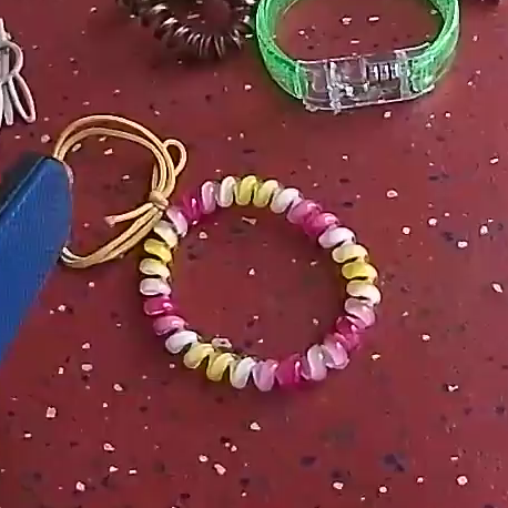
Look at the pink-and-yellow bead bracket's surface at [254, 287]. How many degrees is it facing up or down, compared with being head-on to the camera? Up by 23 deg.
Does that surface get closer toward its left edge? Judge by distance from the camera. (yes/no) No.
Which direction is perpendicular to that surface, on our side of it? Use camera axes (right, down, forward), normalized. x=-0.18, y=-0.44, z=-0.88
